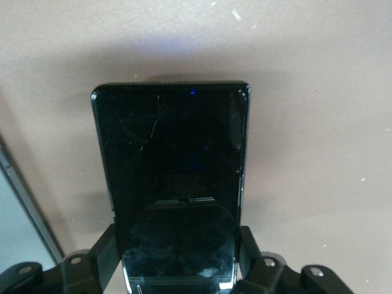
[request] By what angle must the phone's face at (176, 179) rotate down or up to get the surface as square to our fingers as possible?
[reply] Turn it 14° up.
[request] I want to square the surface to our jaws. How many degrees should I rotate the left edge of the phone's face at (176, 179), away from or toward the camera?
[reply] 0°.
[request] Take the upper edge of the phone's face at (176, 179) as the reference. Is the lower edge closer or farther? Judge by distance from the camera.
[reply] Farther.
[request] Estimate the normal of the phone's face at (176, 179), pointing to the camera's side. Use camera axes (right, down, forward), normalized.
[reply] [0.01, 0.36, -0.93]
